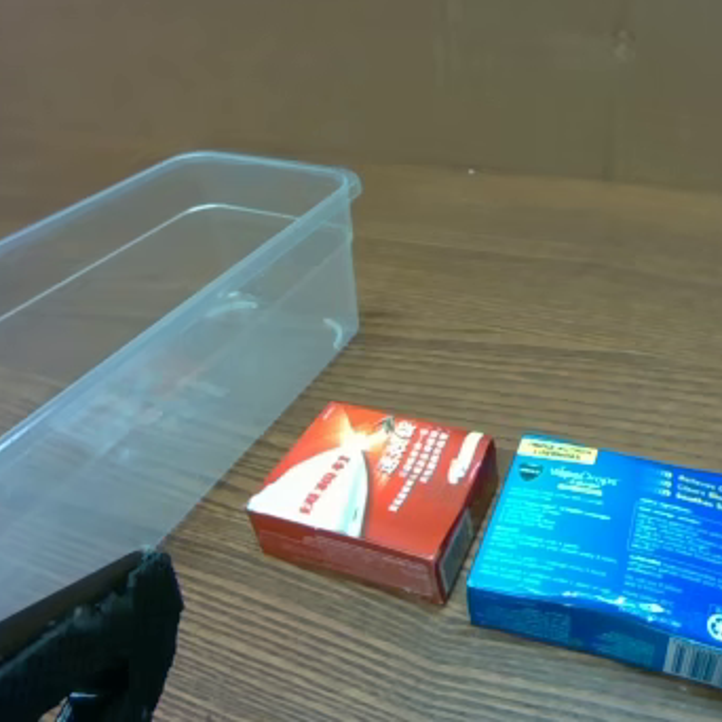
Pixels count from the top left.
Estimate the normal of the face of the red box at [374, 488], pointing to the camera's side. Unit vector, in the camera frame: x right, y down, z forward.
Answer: (-0.13, -0.80, -0.59)
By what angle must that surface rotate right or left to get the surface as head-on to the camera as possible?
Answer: turn it 10 deg right
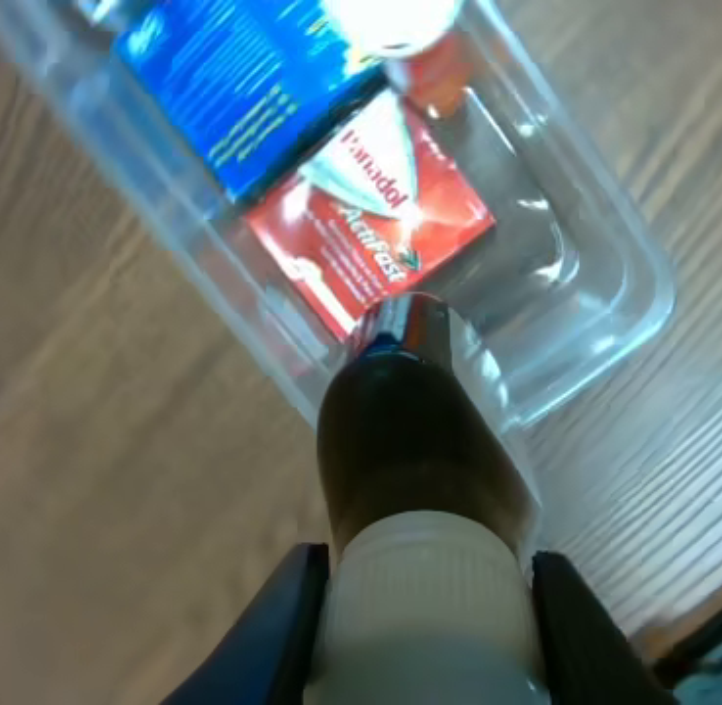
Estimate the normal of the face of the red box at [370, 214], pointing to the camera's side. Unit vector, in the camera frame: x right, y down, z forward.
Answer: (-0.21, 0.20, -0.96)
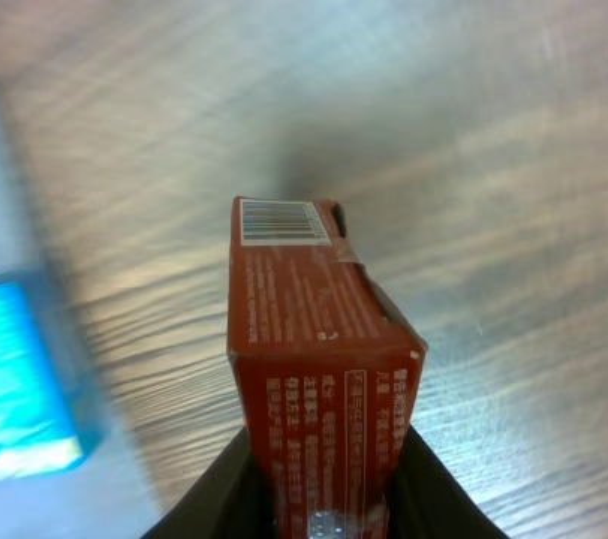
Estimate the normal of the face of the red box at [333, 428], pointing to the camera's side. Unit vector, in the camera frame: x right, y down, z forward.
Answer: (0.02, 0.39, -0.92)
